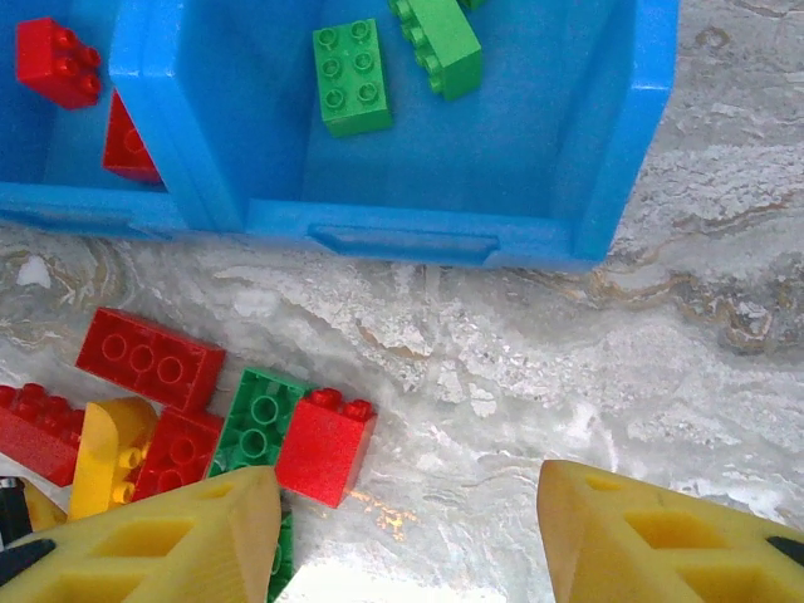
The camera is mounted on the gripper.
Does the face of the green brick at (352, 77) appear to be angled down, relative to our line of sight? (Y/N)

N

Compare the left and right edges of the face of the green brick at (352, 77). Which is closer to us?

The right edge

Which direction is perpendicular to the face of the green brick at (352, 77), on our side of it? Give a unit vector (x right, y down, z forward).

(-0.15, -0.08, -0.99)

